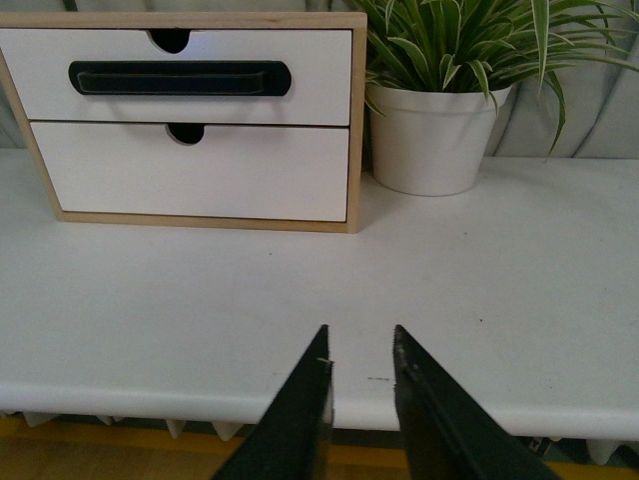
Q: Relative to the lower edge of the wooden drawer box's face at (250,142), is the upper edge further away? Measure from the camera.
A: Nope
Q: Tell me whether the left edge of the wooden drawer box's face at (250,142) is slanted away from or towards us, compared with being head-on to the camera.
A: Away
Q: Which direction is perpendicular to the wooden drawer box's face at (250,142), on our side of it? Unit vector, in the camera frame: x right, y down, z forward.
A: x=-0.07, y=0.55, z=-0.84
